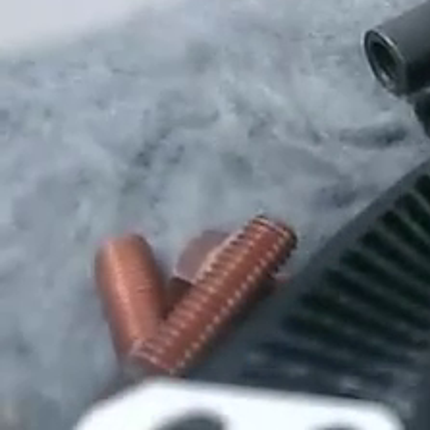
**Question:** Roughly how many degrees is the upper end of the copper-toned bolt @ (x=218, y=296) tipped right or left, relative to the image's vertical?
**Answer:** Right by 40°

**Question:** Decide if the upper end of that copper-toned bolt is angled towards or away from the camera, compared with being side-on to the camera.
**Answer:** Away

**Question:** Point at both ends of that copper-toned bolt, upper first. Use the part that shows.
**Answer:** (x=280, y=221) and (x=151, y=377)

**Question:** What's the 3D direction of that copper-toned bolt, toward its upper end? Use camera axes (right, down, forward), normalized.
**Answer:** [0.60, -0.72, 0.34]

